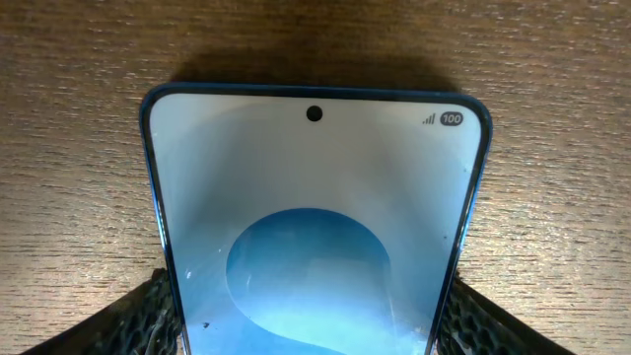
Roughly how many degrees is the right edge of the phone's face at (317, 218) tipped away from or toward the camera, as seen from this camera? Toward by 2 deg
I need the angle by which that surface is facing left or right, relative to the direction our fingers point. Left by 2 deg
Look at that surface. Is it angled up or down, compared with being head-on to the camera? Down
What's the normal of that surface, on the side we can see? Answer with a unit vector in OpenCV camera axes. x=-0.03, y=0.40, z=-0.91
